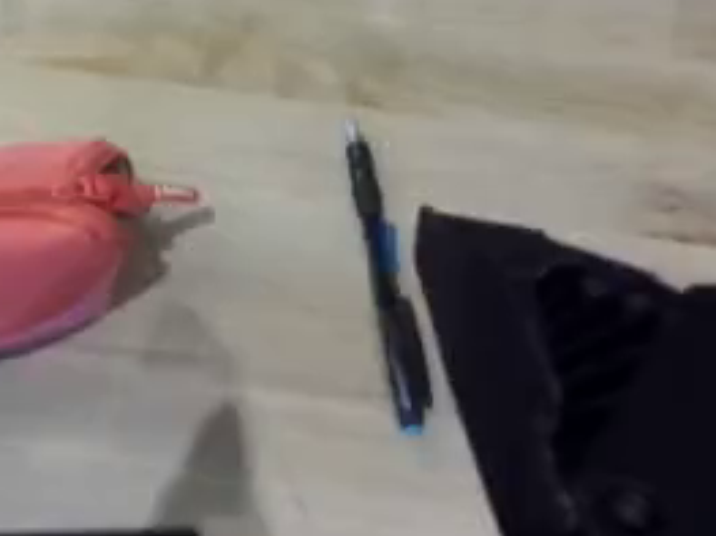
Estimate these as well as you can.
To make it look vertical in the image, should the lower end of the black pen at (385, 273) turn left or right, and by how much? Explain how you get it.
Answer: Ends: lower (421, 432); upper (350, 121)
Result: Turn it 13° left
